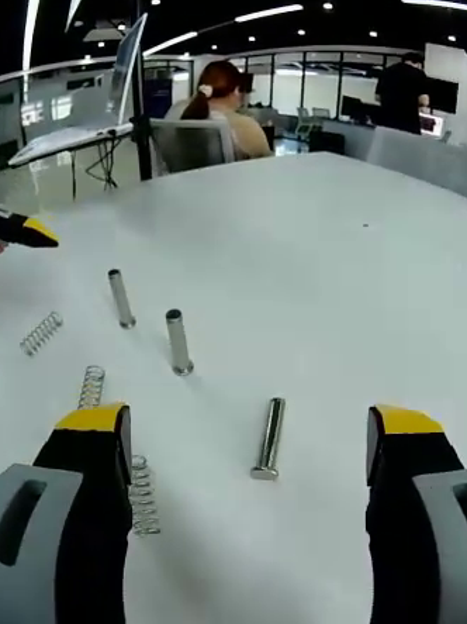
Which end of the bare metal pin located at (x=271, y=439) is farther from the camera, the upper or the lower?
upper
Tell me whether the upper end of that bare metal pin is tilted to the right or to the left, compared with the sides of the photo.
right
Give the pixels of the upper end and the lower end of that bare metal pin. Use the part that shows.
(x=277, y=397) and (x=264, y=480)
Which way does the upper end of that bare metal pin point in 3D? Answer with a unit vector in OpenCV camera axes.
[0.22, -0.59, 0.78]
